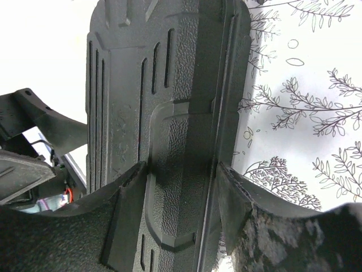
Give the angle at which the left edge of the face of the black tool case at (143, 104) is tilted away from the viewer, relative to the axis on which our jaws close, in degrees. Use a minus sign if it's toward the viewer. 45
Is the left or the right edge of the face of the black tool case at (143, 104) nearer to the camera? the right edge
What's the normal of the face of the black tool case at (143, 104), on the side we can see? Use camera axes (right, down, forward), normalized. (-0.72, 0.10, -0.69)
